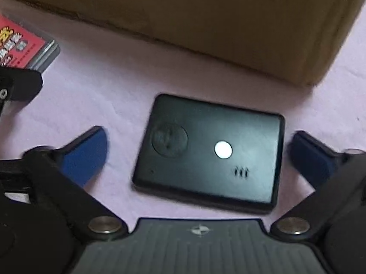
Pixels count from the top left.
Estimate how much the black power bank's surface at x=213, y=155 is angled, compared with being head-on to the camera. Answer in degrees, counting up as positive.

16

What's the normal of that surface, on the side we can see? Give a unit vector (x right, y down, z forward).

x=-0.02, y=-0.34, z=-0.94

